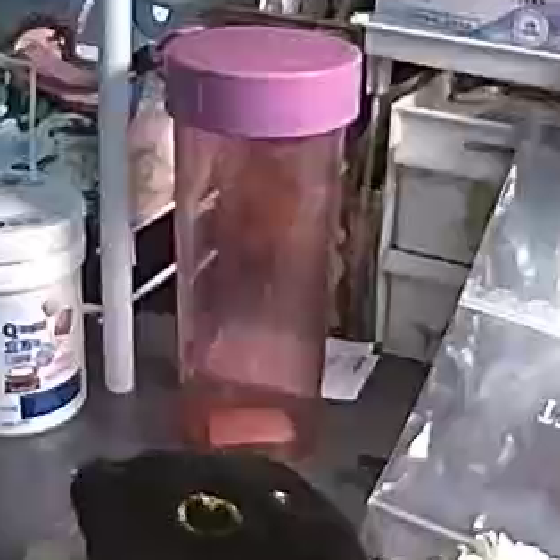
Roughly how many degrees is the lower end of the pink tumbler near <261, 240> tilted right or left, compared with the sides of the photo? 1 deg left
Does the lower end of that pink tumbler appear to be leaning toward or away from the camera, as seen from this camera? away
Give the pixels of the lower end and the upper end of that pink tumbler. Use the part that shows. <259, 455> and <264, 24>
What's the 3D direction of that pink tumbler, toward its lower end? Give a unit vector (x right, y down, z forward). (-0.02, 0.86, 0.50)
